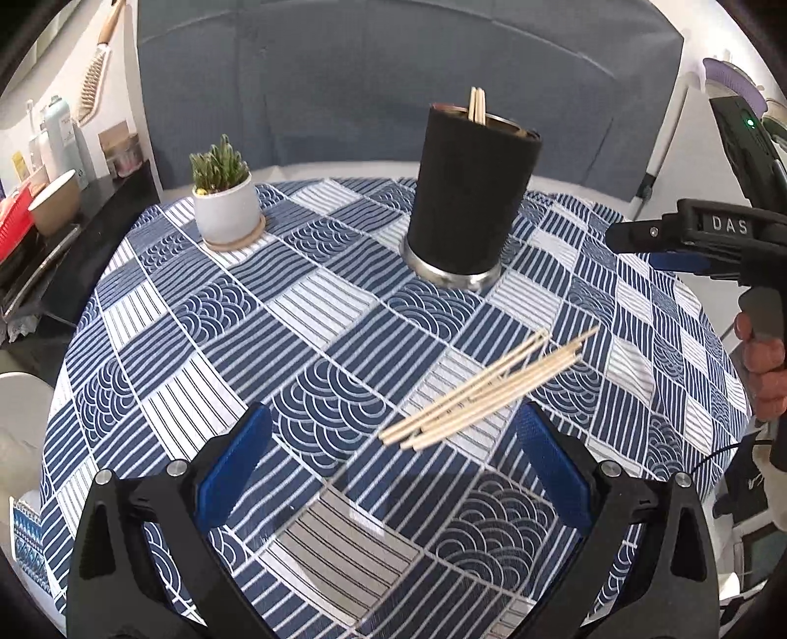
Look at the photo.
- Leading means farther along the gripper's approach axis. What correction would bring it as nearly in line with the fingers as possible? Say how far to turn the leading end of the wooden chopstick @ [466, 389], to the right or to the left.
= Turn it 60 degrees left
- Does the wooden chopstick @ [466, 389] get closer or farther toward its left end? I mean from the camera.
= Closer
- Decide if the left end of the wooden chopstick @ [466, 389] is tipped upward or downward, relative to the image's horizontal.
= Down
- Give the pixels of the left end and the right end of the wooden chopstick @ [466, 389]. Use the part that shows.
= [380, 440] and [547, 332]
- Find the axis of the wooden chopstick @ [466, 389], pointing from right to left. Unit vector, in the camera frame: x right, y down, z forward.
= [-0.83, 0.35, -0.43]
